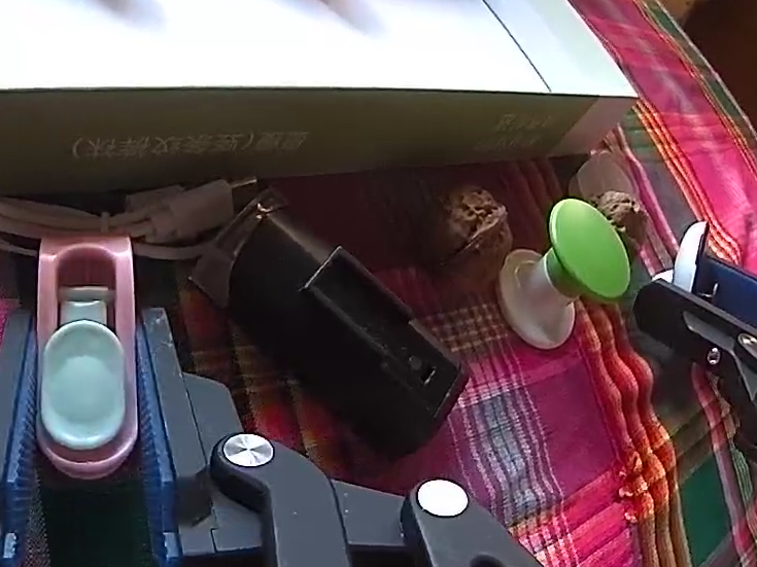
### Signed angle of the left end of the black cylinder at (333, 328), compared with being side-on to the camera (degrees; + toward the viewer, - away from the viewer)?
4

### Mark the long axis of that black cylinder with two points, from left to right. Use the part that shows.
(225, 228) and (439, 429)

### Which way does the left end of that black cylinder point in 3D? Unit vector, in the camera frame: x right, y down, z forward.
[-0.74, -0.66, -0.07]

